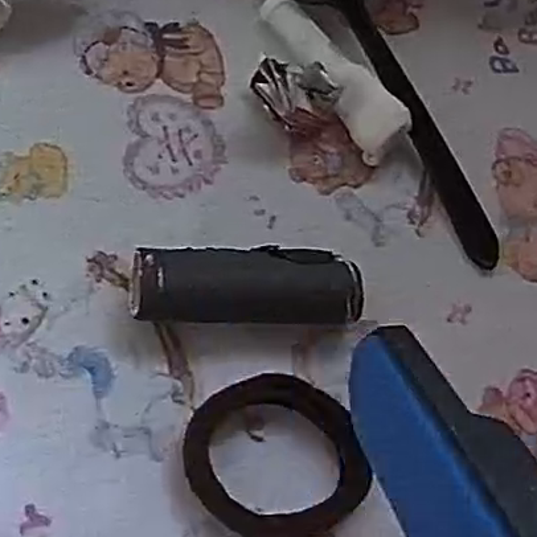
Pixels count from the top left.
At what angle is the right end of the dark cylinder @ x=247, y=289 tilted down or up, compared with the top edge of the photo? 0°
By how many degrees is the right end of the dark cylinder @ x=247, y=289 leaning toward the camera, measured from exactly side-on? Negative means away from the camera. -14
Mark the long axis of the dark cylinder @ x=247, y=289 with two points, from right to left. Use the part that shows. x=364, y=288 and x=131, y=288
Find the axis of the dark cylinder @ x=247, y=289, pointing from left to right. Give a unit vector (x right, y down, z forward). (0.97, 0.01, 0.26)
